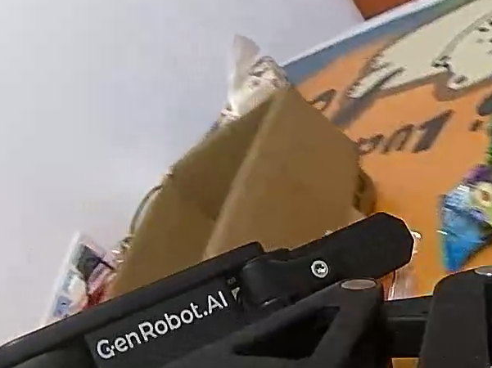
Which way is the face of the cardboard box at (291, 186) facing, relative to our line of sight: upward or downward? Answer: up
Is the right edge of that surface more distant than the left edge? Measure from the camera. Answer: yes
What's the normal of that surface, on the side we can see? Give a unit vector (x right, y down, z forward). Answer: (0.56, -0.44, -0.70)
